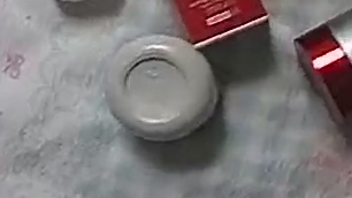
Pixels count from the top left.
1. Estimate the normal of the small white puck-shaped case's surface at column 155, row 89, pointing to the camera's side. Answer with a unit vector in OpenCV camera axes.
(-0.20, 0.05, -0.98)
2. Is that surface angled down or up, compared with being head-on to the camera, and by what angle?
Down by 2 degrees
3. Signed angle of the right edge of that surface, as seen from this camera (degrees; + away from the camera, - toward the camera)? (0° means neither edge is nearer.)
-13
